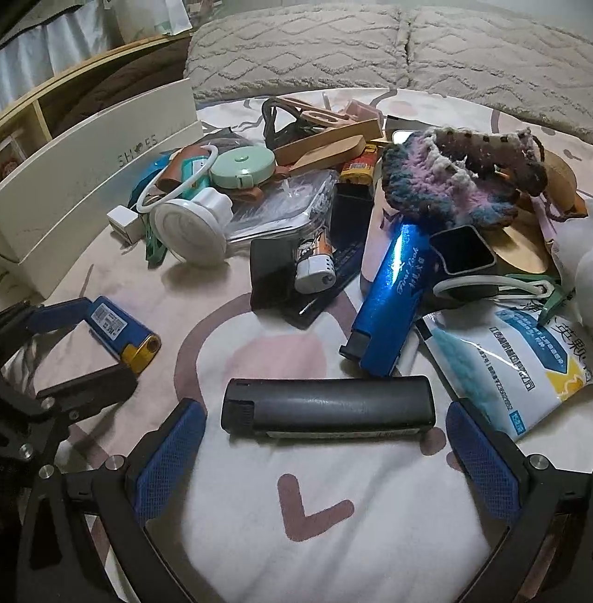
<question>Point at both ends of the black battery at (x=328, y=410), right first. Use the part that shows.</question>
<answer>(x=435, y=404) and (x=220, y=407)</answer>
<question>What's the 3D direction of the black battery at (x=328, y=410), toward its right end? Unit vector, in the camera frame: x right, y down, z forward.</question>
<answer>x=0.98, y=-0.04, z=-0.17</answer>
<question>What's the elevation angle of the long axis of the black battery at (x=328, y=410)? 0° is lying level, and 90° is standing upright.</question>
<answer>1°</answer>
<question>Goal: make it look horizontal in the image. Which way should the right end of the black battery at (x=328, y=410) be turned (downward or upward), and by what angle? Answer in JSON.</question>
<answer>{"turn": "down", "degrees": 1}</answer>
